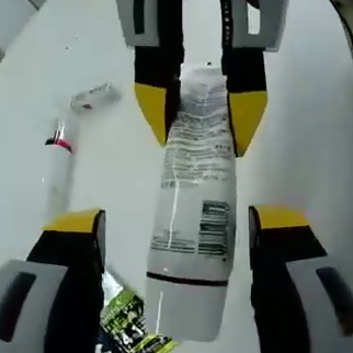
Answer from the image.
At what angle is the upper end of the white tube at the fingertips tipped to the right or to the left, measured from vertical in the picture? 5 deg right
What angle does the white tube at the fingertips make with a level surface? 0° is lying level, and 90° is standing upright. 9 deg
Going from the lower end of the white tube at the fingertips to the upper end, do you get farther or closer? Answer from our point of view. farther
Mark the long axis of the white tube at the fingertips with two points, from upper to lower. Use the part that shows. column 203, row 67 and column 178, row 339
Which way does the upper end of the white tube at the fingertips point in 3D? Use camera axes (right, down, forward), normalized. [0.11, -0.92, 0.38]
